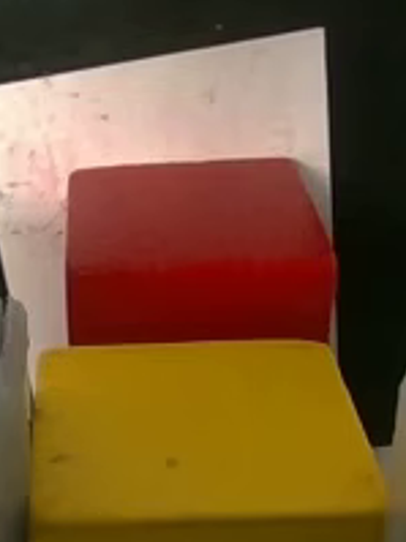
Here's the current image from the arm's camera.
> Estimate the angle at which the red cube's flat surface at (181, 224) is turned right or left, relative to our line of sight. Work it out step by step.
Normal (right, down, forward): x=-0.02, y=-0.88, z=-0.47
Result: Left by 4°.
